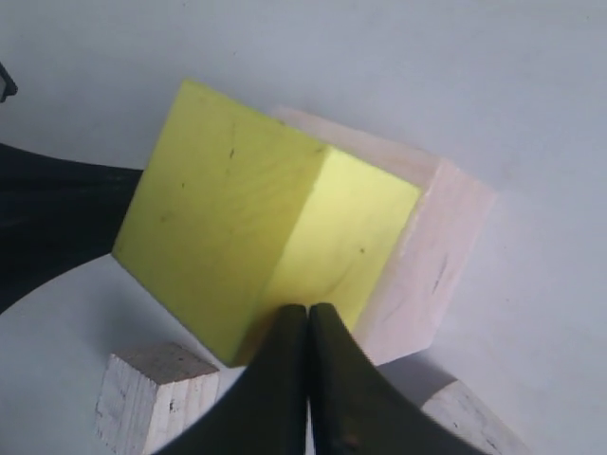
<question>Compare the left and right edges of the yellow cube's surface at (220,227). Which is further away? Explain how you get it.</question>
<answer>Normal (right, down, forward): (-0.58, -0.12, -0.81)
Result: left</answer>
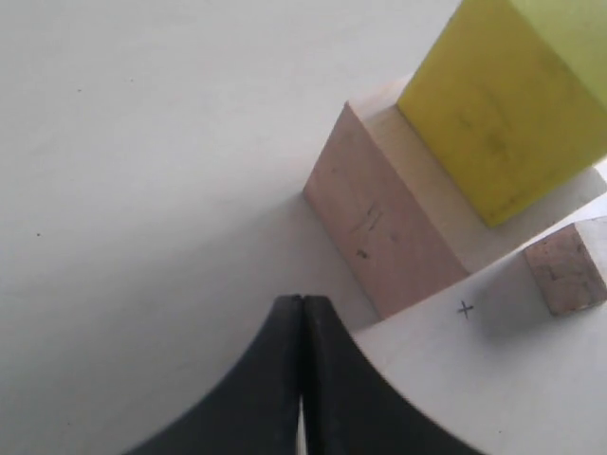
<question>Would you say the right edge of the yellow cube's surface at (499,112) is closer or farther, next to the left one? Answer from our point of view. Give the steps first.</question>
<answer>Normal (right, down, forward): (-0.83, 0.40, -0.39)
Result: closer</answer>
